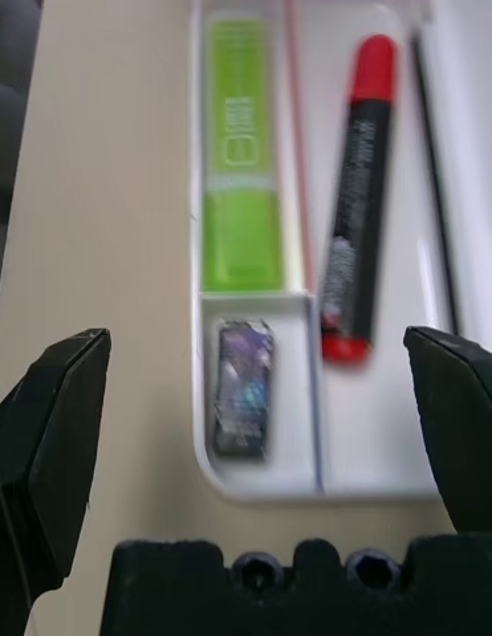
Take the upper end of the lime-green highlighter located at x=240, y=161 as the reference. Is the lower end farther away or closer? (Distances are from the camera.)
closer
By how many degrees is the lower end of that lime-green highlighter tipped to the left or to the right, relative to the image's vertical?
to the right by 2°
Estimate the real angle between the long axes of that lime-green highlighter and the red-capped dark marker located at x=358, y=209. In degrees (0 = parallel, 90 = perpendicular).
11°
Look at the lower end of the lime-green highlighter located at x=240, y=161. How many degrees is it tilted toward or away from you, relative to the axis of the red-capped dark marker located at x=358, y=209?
0°
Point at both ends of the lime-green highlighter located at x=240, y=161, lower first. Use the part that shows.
x=244, y=290 and x=235, y=14
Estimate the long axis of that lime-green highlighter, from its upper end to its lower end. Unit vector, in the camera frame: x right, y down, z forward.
[0.03, 0.97, -0.24]
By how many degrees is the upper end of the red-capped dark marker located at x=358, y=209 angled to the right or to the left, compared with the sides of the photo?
to the right by 6°
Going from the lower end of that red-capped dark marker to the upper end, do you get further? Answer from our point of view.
yes
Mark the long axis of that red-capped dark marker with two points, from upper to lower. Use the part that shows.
x=377, y=36 and x=341, y=362
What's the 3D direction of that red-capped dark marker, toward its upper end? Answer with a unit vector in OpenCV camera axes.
[0.15, -0.96, 0.25]
